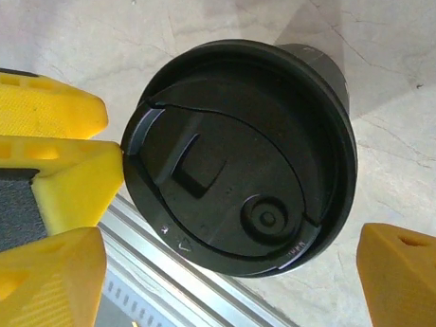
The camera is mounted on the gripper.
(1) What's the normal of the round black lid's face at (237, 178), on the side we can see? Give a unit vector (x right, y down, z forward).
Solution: [-0.40, 0.35, -0.85]
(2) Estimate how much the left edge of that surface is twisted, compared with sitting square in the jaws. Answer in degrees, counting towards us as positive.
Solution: -22
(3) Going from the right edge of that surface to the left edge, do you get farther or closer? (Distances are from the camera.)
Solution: Farther
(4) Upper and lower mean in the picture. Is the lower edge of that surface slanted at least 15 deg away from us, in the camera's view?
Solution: Yes
